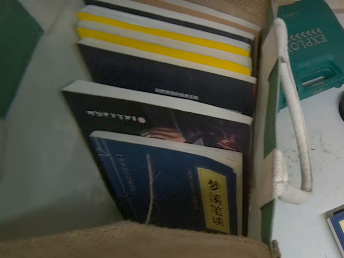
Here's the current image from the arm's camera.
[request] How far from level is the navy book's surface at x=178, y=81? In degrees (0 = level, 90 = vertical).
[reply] 57 deg
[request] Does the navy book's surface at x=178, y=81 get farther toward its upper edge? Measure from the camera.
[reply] no
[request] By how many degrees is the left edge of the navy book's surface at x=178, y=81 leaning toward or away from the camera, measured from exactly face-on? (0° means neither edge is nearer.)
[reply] away from the camera by 19 deg
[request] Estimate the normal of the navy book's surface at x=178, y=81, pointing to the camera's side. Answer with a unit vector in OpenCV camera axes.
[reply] (-0.32, 0.42, -0.85)
